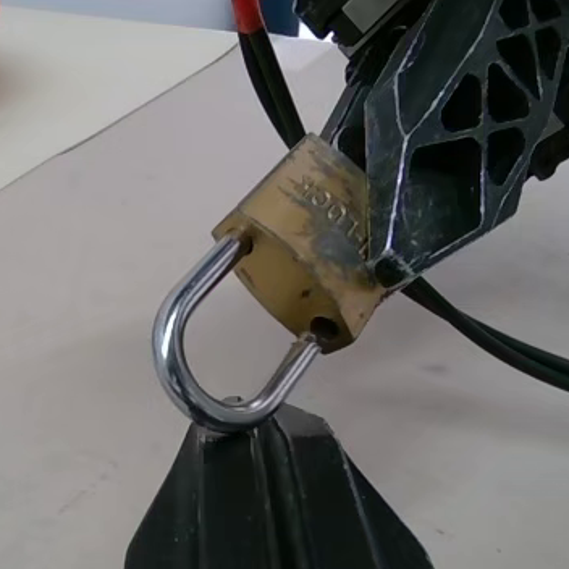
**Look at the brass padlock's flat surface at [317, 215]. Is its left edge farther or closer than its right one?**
closer

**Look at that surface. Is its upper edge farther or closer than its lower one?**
farther

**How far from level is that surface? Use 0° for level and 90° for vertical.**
39°

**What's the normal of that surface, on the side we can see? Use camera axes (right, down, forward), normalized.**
[0.40, -0.35, -0.85]

